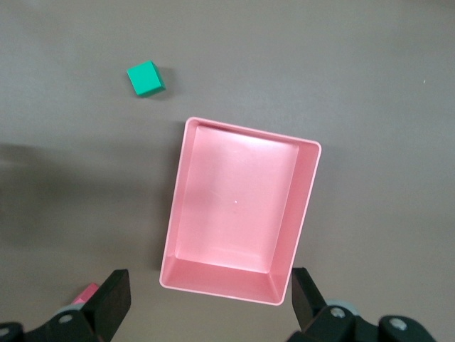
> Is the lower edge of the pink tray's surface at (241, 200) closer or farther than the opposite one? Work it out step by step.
Normal (right, down, forward): (0.02, 0.15, -0.99)
Result: farther
